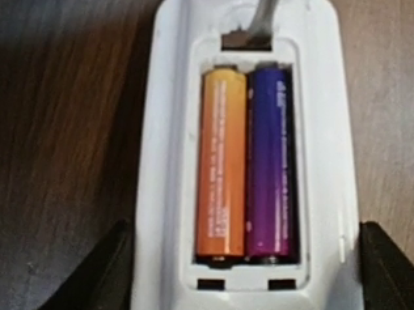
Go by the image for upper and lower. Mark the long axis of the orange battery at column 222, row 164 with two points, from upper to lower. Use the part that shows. column 227, row 68 and column 218, row 260
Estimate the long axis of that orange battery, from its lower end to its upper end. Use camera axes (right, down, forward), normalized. (0.06, -0.95, 0.29)
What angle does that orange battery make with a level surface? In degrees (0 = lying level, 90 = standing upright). 20°
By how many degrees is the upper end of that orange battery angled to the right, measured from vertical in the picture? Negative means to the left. 3
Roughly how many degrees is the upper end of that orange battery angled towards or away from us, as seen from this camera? 17° away
